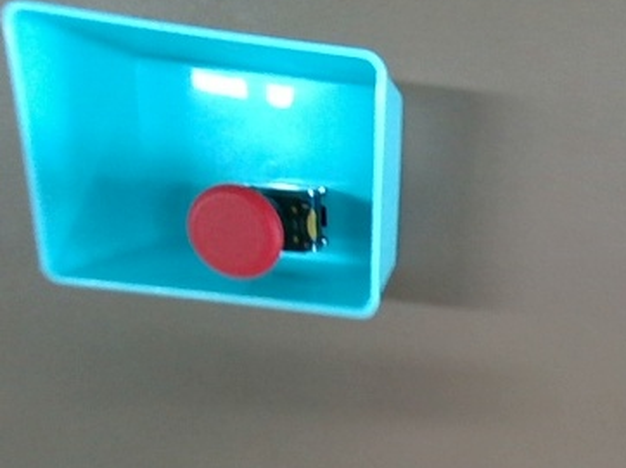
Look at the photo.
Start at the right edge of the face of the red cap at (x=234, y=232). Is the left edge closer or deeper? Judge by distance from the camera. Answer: Deeper.
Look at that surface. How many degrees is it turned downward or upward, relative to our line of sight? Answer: Downward by 6 degrees.
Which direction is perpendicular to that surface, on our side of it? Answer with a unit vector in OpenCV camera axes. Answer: (-0.26, 0.09, -0.96)
